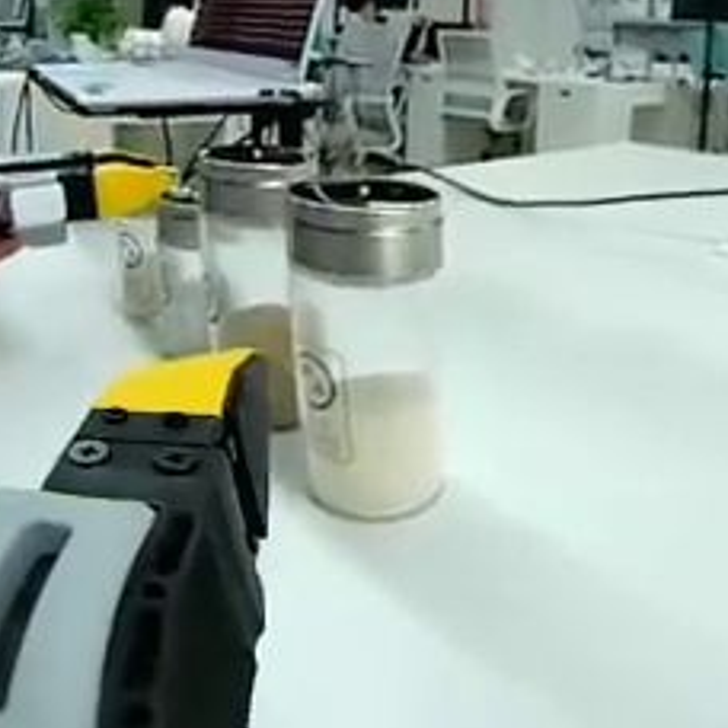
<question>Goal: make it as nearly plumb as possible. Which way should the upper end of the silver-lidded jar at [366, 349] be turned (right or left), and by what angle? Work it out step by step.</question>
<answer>Ends: upper [367, 179]; lower [376, 518]
Axis, lower to upper (right, down, forward): x=0.00, y=-0.89, z=-0.45
Up: x=-0.02, y=-0.89, z=-0.45
Result: turn it left by 1°</answer>
